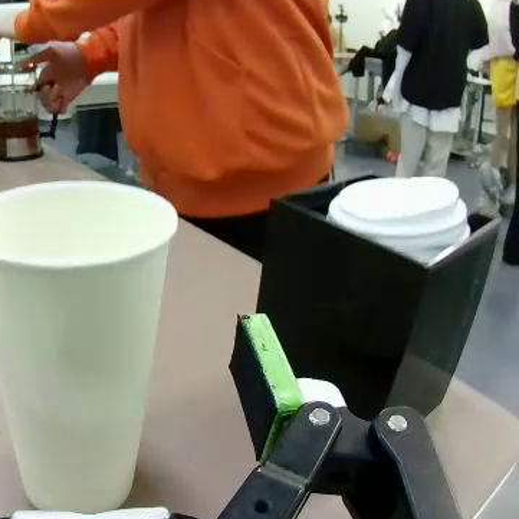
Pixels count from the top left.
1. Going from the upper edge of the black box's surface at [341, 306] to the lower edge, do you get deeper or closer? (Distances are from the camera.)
deeper
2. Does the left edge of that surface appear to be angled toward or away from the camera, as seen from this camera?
away
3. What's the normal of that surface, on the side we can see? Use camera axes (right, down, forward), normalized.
x=-0.69, y=0.25, z=-0.68
